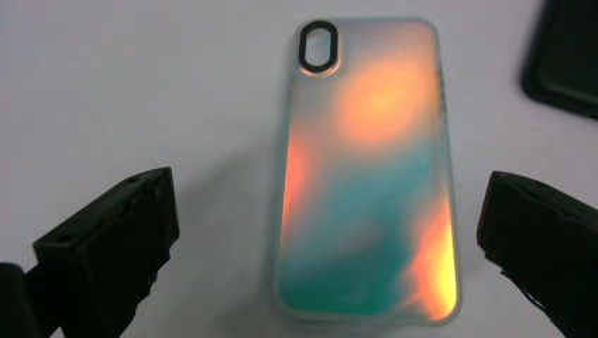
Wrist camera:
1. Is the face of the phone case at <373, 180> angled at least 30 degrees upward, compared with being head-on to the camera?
no
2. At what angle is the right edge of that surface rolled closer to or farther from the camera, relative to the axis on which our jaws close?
4 degrees closer to the camera
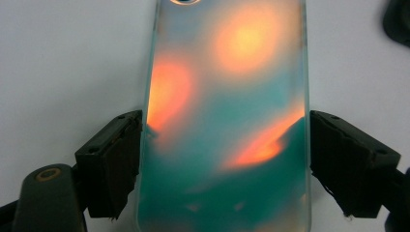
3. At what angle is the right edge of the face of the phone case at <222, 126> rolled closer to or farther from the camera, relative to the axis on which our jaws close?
1 degree closer to the camera
